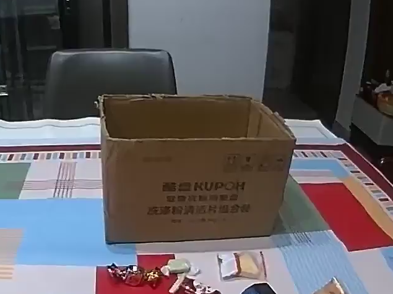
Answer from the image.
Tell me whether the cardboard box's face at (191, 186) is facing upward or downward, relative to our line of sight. Downward.
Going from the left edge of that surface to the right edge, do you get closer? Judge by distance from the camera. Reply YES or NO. NO
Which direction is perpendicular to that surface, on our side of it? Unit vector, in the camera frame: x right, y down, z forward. x=0.22, y=0.46, z=-0.86
